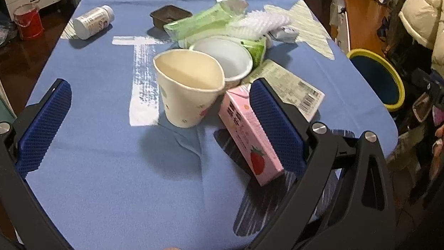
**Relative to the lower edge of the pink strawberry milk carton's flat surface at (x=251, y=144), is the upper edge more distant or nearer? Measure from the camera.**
Nearer.

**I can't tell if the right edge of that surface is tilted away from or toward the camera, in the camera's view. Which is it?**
Toward.

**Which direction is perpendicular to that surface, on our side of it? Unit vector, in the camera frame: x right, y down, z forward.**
(-0.86, 0.28, -0.42)

